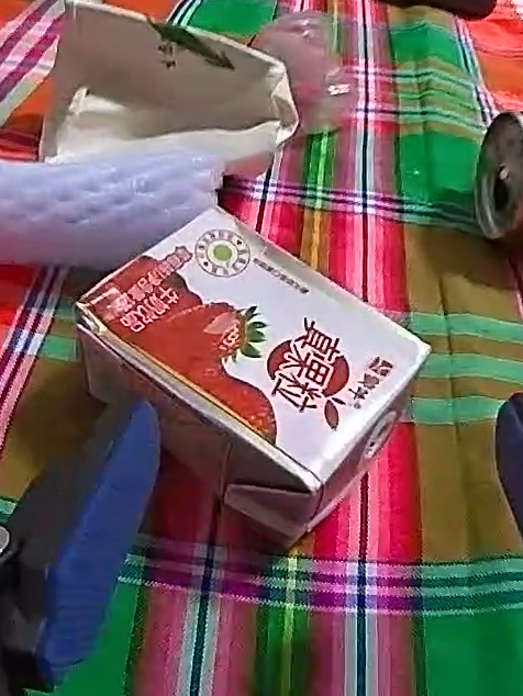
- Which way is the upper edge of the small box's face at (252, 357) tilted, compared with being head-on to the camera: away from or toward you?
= Away.
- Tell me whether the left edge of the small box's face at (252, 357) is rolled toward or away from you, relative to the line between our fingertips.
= Toward.
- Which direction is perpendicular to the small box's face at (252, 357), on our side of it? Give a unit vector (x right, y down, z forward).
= [0.08, -0.61, -0.79]
